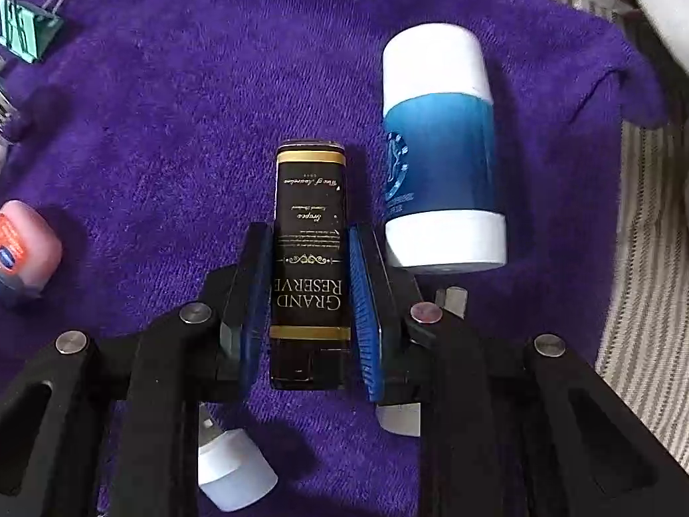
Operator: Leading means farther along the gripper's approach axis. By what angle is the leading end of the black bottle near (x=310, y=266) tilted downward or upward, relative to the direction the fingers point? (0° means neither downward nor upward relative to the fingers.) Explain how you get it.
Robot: Ends: upper (x=311, y=141); lower (x=309, y=389)
Axis, lower to upper (right, down, forward): (-0.02, -0.99, 0.15)
Fingers: (-0.08, -0.54, 0.84)
Result: up by 49°
